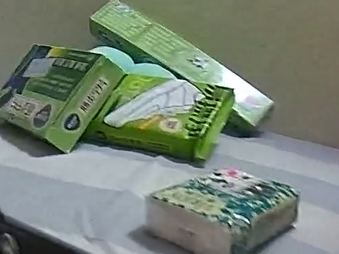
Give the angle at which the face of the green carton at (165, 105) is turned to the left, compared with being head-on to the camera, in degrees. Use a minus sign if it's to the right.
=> 7
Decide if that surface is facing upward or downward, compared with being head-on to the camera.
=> up
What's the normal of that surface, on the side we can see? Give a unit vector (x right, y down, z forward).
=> (-0.07, -0.68, -0.73)
